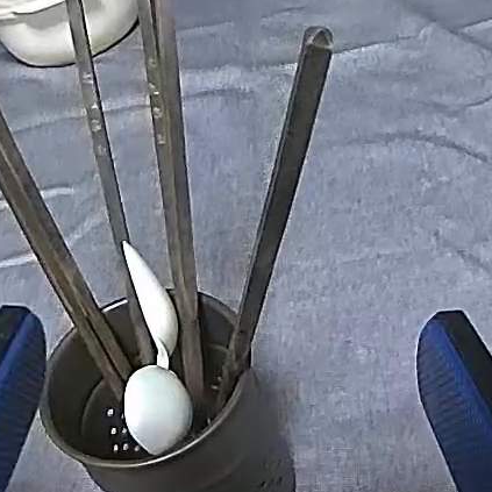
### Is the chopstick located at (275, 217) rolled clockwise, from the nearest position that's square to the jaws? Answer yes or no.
Yes.

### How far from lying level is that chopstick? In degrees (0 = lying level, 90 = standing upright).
67 degrees.

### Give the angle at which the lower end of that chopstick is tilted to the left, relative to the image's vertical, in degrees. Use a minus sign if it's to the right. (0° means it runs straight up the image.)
15

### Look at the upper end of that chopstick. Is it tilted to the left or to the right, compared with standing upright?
Right.

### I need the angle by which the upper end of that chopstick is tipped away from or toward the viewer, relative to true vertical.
Toward by 9 degrees.

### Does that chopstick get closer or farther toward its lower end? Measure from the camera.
Farther.

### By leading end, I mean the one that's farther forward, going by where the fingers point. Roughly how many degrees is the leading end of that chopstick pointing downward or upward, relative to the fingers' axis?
Down by 66 degrees.

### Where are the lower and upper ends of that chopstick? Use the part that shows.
(223, 406) and (323, 27)

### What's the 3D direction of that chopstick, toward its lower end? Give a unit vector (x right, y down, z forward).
x=-0.15, y=0.66, z=0.74

